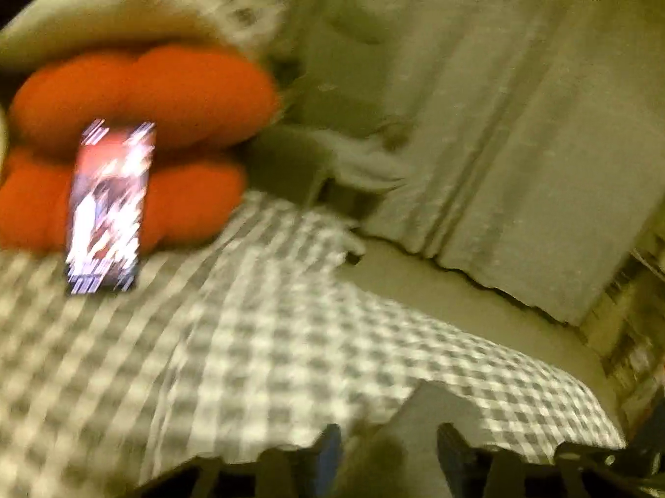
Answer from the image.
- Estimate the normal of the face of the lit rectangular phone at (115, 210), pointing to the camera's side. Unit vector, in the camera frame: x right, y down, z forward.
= (0.58, 0.15, -0.80)
